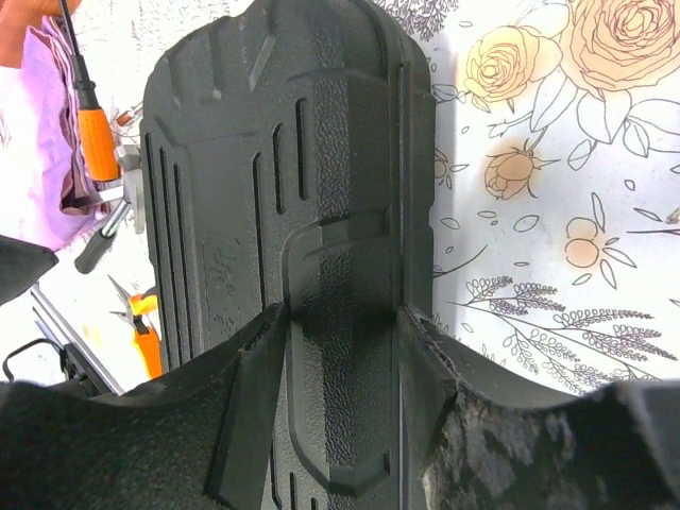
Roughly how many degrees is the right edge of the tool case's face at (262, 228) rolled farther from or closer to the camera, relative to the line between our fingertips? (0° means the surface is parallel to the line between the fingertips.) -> 41 degrees closer to the camera
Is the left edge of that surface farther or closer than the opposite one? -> farther
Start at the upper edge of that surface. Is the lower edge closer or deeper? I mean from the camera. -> deeper
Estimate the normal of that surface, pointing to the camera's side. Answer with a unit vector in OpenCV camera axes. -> x=-0.67, y=0.14, z=-0.73
